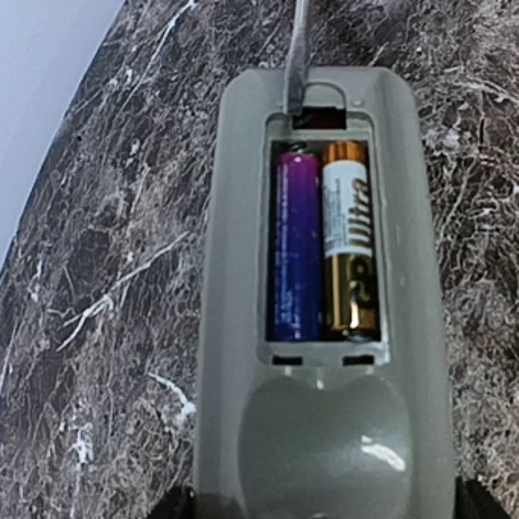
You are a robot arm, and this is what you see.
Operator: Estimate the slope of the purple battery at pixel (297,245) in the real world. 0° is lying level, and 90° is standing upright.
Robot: 5 degrees
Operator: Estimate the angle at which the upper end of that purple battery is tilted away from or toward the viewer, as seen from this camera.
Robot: away from the viewer by 27 degrees
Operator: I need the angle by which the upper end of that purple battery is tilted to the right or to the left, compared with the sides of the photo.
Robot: to the right by 2 degrees
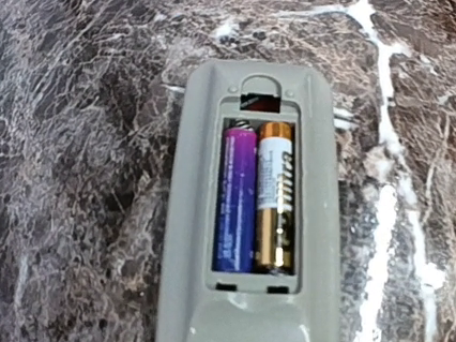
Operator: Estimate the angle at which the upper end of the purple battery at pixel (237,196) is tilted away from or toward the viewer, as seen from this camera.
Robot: away from the viewer by 22 degrees
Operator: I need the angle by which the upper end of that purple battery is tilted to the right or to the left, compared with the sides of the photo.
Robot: to the right by 2 degrees
